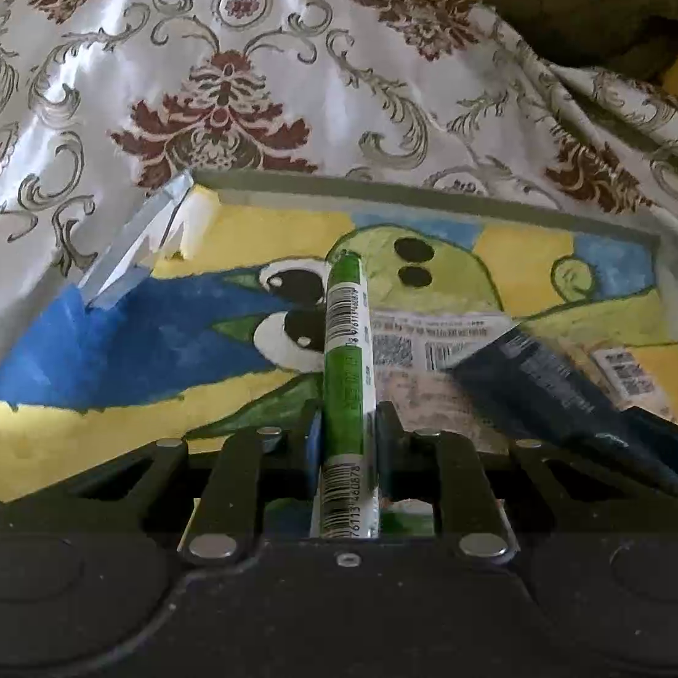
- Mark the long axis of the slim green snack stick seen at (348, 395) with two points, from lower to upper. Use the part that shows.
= (348, 537) and (348, 252)
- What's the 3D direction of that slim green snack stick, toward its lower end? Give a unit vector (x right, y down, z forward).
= x=-0.02, y=0.71, z=-0.70
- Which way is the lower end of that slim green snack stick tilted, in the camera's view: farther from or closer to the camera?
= Closer
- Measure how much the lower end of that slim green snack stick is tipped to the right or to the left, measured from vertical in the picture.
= 0 degrees
